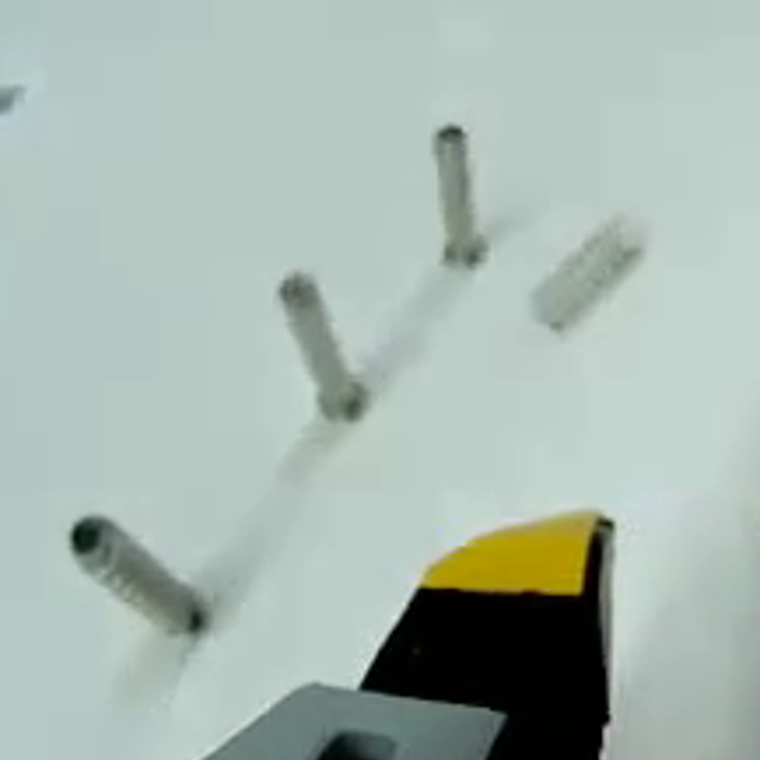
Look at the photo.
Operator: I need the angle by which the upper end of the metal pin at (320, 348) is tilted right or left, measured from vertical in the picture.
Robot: Left by 22°
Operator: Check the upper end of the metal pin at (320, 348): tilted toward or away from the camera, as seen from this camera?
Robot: Toward
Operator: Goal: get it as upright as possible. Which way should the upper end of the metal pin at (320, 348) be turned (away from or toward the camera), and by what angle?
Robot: 0°
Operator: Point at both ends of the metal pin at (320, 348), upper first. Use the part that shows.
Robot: (292, 275) and (351, 420)
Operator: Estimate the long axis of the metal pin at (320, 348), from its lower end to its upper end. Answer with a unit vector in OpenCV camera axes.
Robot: [-0.20, -0.58, -0.79]
